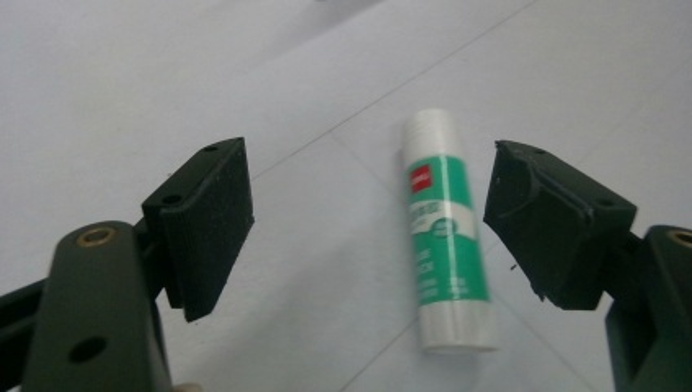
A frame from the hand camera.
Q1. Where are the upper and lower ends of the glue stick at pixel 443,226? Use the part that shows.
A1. 429,109 and 457,351

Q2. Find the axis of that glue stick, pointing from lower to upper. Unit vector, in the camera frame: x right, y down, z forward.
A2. [0.02, -0.88, 0.48]

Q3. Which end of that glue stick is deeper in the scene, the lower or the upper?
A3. The upper end

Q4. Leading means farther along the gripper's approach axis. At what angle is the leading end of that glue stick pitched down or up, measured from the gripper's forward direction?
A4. 44 deg up

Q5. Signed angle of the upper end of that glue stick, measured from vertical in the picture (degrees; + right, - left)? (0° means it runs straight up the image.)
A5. -6

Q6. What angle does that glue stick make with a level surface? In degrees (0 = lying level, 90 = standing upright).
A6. 0 deg

